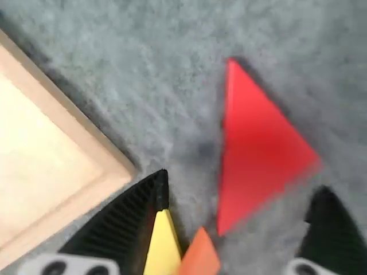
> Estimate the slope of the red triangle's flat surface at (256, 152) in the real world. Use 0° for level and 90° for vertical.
2 degrees.
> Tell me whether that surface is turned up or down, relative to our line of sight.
Down.
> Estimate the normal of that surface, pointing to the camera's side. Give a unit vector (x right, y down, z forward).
(-0.05, 0.37, -0.93)
